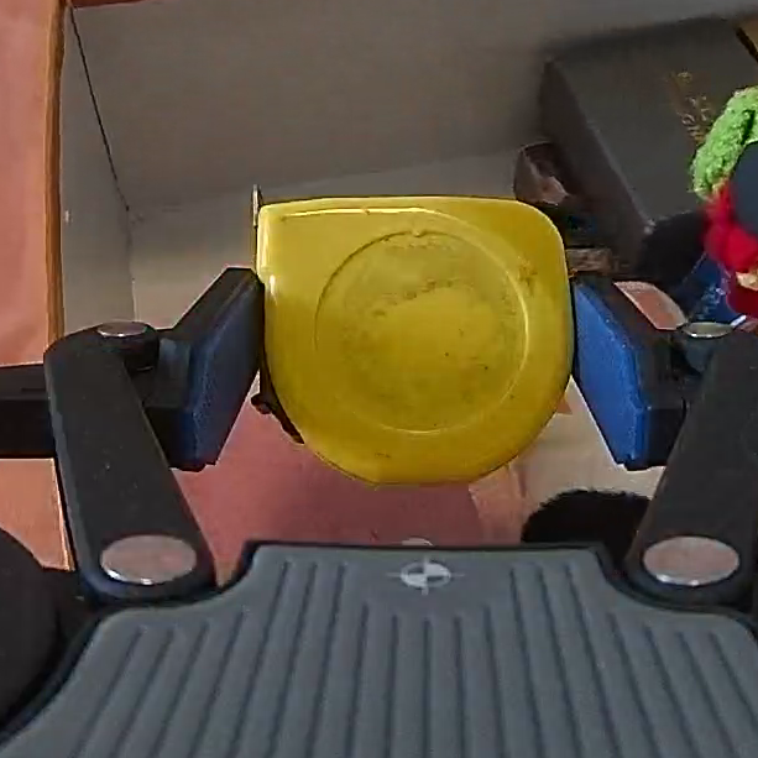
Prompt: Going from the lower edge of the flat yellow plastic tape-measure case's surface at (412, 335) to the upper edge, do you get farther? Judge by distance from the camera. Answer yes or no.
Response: yes

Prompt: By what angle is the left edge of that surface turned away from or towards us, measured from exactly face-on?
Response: 1° away from us

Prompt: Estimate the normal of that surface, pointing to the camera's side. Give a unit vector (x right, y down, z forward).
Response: x=-0.04, y=-0.13, z=-0.99

